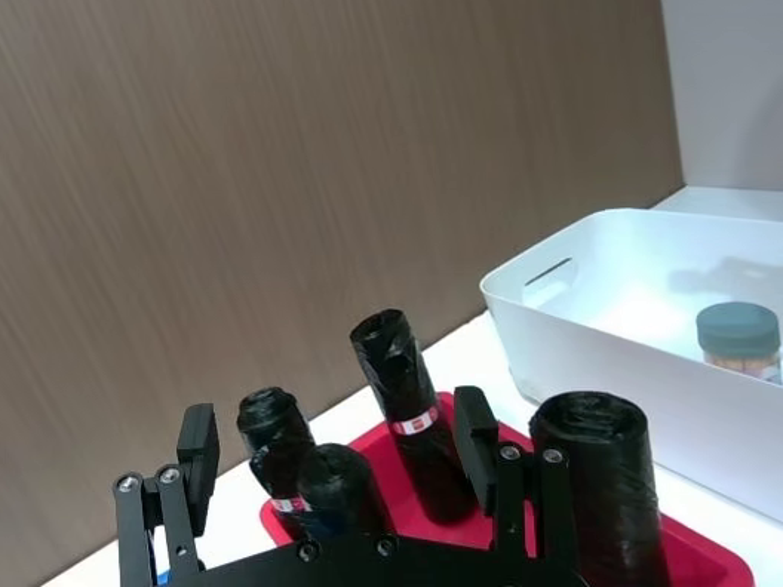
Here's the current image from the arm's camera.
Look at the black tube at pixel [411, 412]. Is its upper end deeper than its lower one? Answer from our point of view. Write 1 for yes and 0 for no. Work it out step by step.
Ends: upper [372, 314]; lower [454, 521]
Axis, lower to upper (right, down, forward): x=-0.34, y=-0.89, z=-0.30
Result: 0

